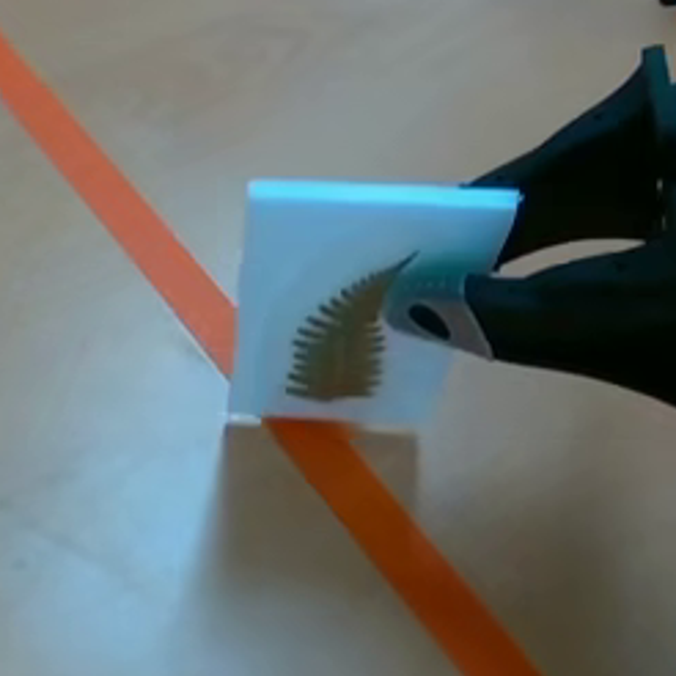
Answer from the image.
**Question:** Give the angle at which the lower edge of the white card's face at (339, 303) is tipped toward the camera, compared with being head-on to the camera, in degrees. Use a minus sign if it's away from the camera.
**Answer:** -48

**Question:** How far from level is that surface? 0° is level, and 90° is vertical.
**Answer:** 85 degrees

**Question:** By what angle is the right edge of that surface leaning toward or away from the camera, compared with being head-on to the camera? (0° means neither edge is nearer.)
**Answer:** 3 degrees away from the camera

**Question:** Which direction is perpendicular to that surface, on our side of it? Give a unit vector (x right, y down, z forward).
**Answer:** (0.03, 0.76, -0.65)

